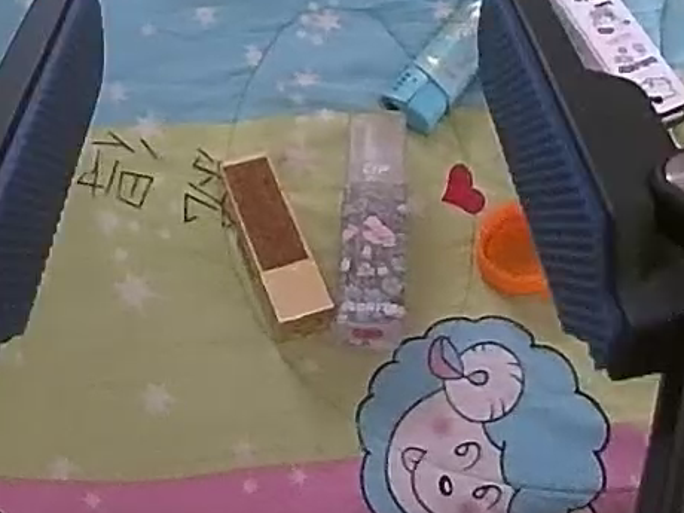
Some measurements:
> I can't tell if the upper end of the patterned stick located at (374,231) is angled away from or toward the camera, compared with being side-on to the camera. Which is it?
Away.
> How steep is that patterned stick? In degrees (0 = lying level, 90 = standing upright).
1°.
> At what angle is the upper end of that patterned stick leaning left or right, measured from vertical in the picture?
Right by 2°.
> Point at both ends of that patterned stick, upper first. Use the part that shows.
(377,112) and (370,350)
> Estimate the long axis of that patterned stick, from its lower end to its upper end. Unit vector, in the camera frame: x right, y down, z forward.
(0.04, -0.89, 0.45)
